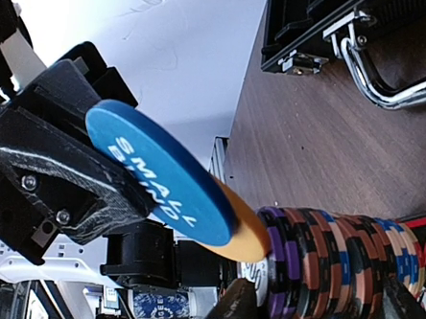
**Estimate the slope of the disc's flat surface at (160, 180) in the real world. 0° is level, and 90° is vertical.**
55 deg.

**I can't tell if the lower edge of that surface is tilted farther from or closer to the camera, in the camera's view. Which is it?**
Farther from the camera.

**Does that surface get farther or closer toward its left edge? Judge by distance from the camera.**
Farther.

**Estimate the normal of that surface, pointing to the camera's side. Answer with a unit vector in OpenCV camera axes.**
[-0.55, 0.67, -0.50]

